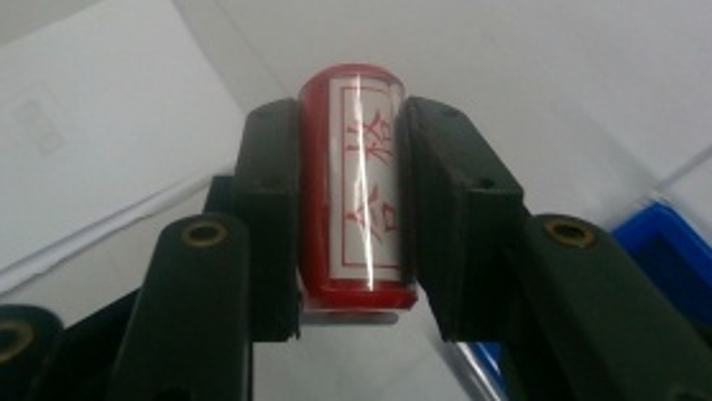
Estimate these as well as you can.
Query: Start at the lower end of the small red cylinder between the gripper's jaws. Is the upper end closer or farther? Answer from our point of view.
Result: farther
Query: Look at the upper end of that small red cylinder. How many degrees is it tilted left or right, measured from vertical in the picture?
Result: 0°
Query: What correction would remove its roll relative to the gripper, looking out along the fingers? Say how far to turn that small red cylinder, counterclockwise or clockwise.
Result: turn it counterclockwise by 2°
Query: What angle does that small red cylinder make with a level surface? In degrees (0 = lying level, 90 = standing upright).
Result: 6°
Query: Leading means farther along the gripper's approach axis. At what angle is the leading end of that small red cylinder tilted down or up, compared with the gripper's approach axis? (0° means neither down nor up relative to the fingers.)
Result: up by 49°
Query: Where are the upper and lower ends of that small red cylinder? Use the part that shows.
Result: [349, 65] and [349, 313]
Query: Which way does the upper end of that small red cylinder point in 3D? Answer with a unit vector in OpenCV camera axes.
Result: x=0.00, y=-0.97, z=0.26
